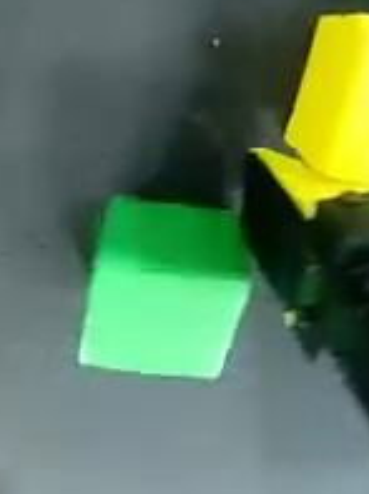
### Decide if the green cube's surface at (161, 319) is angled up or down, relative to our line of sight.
down

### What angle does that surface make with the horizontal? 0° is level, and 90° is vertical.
2 degrees

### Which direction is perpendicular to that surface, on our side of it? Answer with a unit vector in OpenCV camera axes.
(0.04, 0.45, -0.89)

